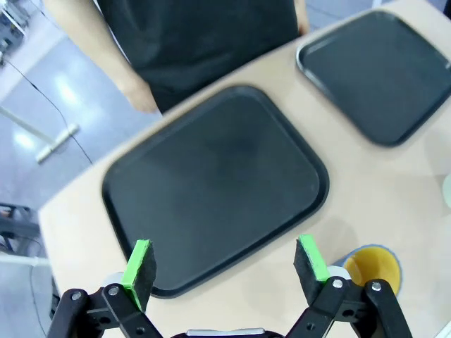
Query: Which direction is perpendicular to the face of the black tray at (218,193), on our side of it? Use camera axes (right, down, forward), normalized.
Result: [-0.19, -0.32, -0.93]
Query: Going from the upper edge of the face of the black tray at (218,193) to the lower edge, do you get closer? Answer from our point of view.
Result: Yes.
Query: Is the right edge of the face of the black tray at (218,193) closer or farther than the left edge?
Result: Closer.
